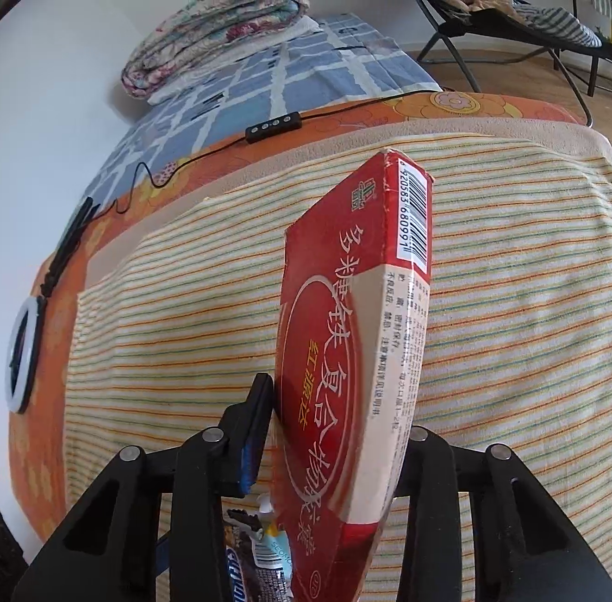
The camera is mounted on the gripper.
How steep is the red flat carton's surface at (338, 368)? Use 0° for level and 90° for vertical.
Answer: 46 deg
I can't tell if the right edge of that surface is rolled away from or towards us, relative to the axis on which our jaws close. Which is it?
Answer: towards
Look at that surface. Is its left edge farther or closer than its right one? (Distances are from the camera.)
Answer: farther
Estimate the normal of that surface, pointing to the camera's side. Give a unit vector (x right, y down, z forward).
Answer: x=-0.91, y=-0.15, z=-0.39
